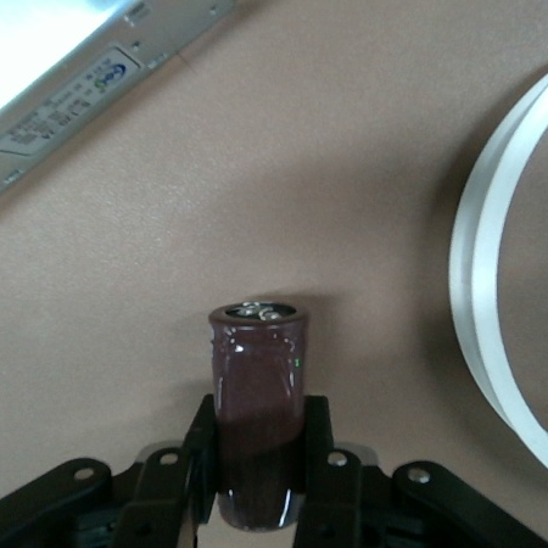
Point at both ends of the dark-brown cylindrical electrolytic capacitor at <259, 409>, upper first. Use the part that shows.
<255, 302> and <265, 530>
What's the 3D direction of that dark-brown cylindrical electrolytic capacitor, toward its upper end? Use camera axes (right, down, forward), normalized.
(-0.04, -0.99, -0.12)
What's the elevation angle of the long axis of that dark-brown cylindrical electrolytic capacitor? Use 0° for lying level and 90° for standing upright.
1 degree
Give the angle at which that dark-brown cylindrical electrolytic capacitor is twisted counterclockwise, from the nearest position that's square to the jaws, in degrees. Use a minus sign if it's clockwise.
1
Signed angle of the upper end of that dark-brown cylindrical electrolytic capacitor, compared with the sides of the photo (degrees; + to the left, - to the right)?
2
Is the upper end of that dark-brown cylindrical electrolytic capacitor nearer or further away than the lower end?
Nearer
